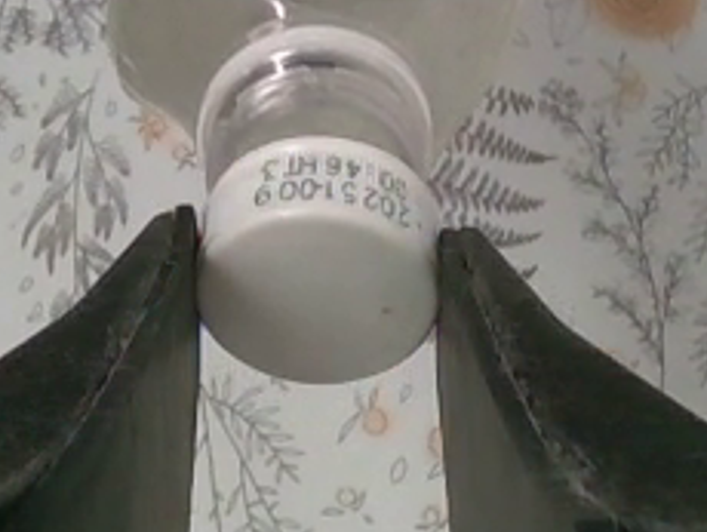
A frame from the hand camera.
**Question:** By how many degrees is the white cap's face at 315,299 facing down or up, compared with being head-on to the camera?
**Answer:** down by 41 degrees

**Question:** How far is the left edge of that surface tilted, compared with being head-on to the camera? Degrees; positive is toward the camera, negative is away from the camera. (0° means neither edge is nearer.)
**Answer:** -3

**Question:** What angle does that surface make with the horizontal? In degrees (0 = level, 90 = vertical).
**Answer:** 54 degrees

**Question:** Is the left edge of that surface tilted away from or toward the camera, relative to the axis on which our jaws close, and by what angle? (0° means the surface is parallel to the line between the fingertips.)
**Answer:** away by 1 degree

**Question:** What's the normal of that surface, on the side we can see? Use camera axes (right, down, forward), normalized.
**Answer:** [-0.01, 0.64, -0.77]

